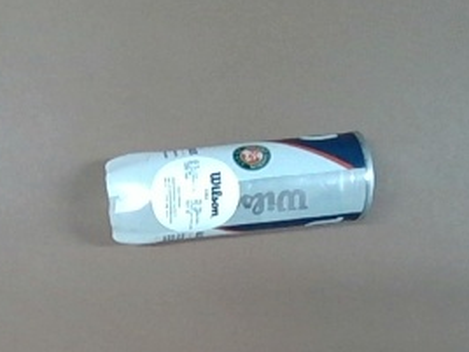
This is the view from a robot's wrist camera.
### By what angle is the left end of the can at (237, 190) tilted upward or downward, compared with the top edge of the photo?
downward by 6°

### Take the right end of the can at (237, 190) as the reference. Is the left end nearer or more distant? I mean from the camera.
nearer

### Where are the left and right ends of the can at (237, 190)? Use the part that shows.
(109, 204) and (373, 177)

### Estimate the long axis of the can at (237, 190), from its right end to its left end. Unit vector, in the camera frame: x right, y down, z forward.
x=-0.98, y=0.08, z=-0.16

